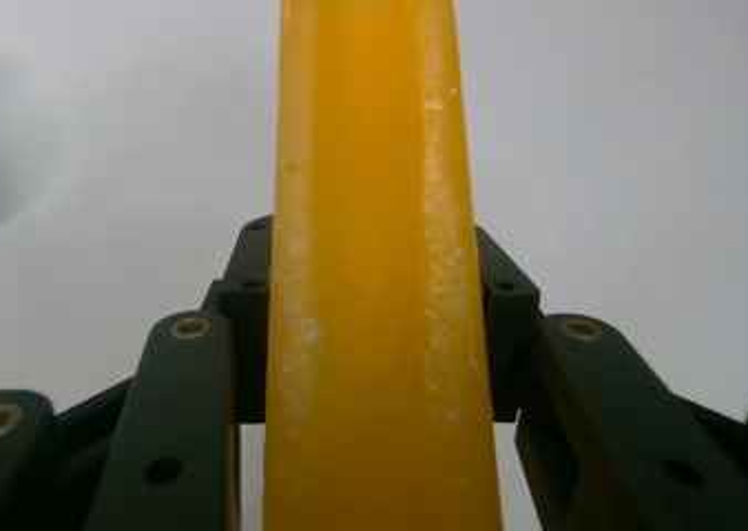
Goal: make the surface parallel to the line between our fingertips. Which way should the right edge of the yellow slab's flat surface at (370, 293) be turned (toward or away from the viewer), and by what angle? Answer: turn it away from the viewer by 1°
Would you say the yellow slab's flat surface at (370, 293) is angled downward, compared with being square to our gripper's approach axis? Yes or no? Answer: no
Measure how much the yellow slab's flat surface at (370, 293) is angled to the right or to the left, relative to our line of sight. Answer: right by 4°
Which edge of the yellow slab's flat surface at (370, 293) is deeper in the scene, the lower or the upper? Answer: upper
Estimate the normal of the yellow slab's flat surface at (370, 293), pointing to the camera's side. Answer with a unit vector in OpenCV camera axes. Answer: [0.08, -0.26, -0.96]
